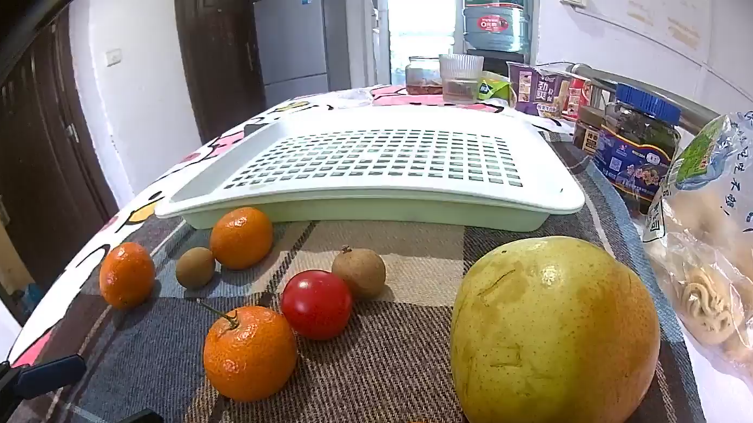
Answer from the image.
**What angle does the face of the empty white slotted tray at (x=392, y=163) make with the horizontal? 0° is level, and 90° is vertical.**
1°.

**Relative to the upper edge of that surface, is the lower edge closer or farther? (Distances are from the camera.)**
Closer.

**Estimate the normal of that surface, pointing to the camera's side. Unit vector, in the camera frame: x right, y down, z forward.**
[-0.07, -0.89, -0.45]

